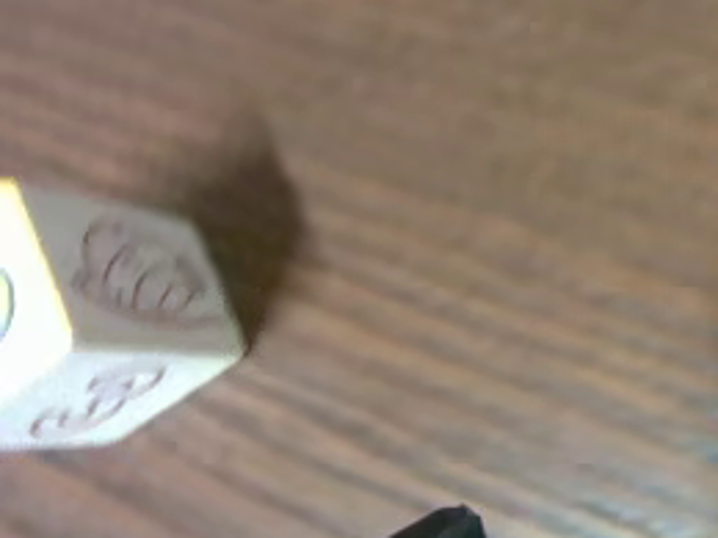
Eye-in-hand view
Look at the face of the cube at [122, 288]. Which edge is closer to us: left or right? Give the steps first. Normal (right, down, forward): x=0.74, y=-0.50, z=-0.45
Result: left
